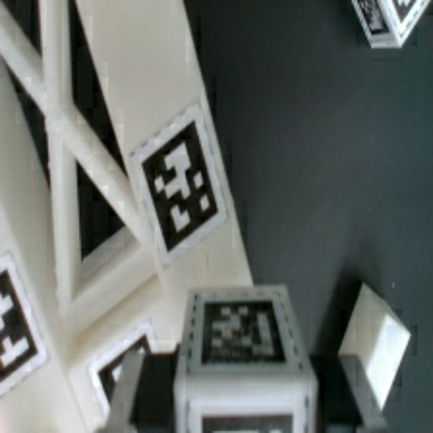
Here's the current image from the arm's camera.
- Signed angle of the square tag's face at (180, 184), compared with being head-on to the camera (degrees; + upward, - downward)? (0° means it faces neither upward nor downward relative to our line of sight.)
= -13
